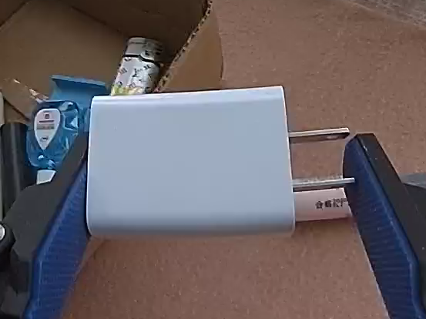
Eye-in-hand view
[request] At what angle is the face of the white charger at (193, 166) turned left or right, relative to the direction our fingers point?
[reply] 3 deg left
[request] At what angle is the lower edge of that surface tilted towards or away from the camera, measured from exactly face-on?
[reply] 12 deg towards
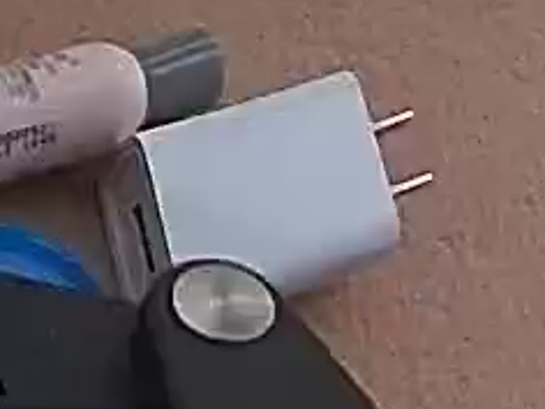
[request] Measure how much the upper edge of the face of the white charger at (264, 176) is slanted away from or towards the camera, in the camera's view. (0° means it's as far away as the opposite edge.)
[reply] 19 deg away
